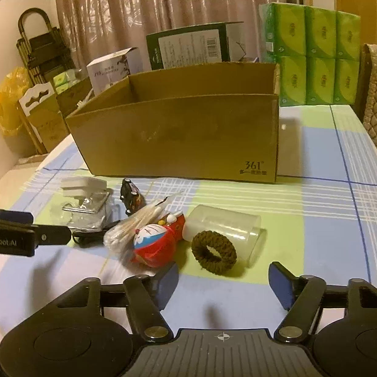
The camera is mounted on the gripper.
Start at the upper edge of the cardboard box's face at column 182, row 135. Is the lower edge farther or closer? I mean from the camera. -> Farther
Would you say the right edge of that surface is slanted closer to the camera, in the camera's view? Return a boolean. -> True
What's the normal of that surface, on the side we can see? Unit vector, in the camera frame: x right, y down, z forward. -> (-0.30, 0.68, -0.67)
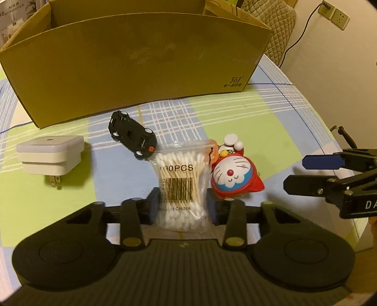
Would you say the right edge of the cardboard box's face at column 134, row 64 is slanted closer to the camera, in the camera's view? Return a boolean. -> False
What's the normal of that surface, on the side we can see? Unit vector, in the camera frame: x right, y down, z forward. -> (0.37, 0.86, -0.36)
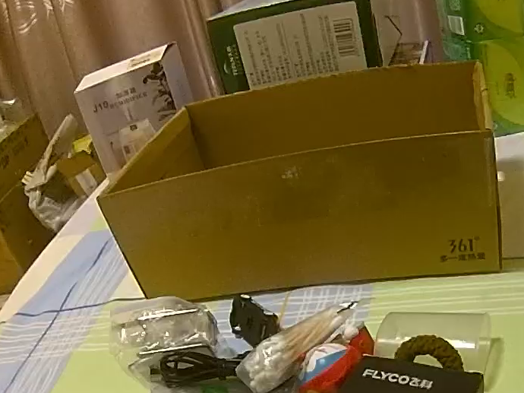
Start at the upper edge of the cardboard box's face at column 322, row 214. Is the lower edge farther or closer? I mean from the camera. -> Farther
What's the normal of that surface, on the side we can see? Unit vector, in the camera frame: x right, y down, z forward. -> (-0.24, 0.49, -0.84)
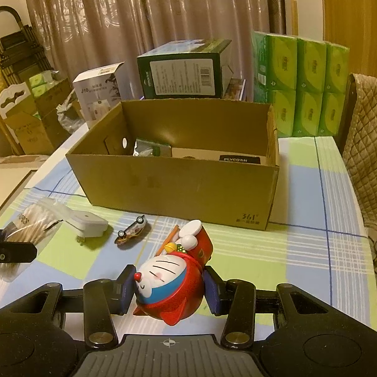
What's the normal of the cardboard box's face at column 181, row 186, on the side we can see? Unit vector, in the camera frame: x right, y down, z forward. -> (-0.25, 0.69, -0.69)
